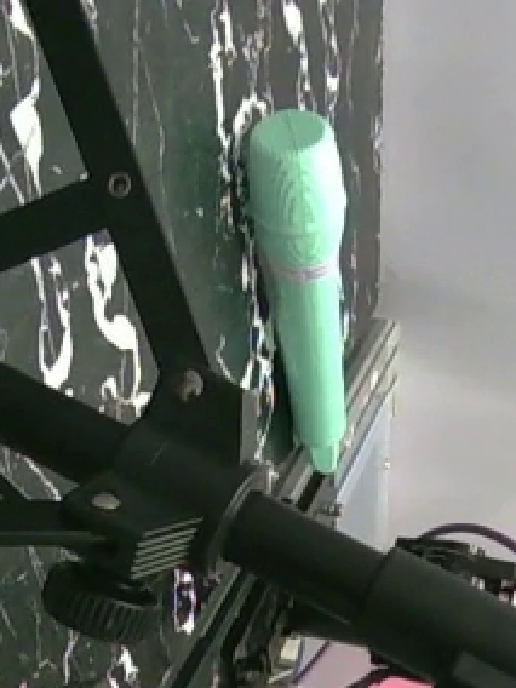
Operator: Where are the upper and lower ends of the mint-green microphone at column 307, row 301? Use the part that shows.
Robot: column 287, row 110 and column 326, row 474
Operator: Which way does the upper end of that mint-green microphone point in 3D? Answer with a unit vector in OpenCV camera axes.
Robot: x=-0.12, y=-0.68, z=-0.72
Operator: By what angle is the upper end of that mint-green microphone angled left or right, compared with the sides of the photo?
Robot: Left by 6 deg
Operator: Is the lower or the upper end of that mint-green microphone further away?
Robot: Lower
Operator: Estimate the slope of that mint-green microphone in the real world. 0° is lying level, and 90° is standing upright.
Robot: 3 deg
